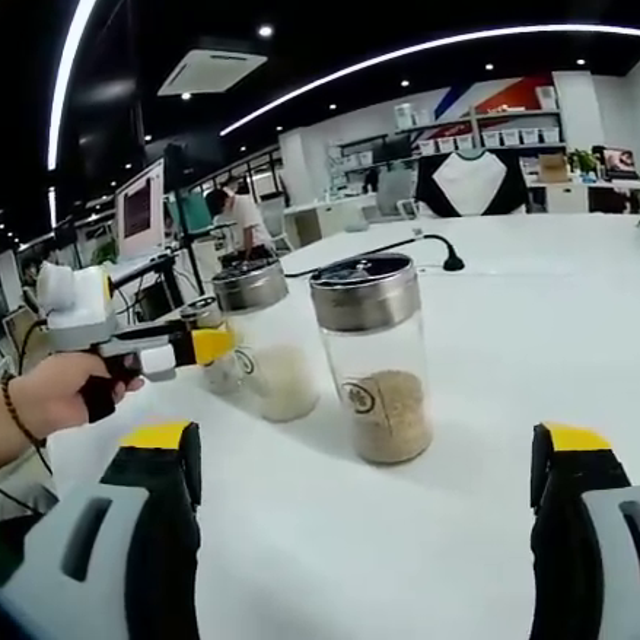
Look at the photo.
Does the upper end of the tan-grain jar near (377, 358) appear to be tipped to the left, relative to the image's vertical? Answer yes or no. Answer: Yes.
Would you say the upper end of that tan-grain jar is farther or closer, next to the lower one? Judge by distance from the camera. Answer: Closer.
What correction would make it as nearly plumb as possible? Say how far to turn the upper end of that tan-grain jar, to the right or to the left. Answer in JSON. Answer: {"turn": "left", "degrees": 1}
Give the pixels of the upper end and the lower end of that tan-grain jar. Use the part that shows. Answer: (358, 252) and (395, 464)
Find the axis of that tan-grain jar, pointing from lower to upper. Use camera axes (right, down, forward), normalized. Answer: [-0.21, -0.92, -0.34]
